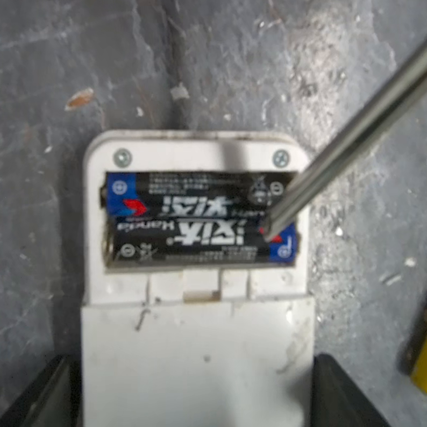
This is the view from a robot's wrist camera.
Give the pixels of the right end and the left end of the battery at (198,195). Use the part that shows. (294,194) and (104,197)
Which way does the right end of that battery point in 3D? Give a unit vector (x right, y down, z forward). x=0.98, y=-0.02, z=0.18
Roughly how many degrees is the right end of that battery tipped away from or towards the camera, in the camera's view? away by 9 degrees
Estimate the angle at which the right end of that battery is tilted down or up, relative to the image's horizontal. up by 1 degree
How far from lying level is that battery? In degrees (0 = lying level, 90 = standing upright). 1 degree
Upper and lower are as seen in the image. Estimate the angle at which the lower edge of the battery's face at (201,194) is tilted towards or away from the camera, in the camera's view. away by 7 degrees
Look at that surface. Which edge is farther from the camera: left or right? right
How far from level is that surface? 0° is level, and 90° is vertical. 3 degrees
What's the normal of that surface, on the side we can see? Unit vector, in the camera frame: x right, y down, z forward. x=0.18, y=0.17, z=-0.97
